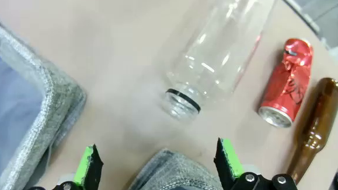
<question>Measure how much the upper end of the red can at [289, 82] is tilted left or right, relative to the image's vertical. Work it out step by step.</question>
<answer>Ends: upper [300, 39]; lower [273, 125]
Result: Right by 17°</answer>
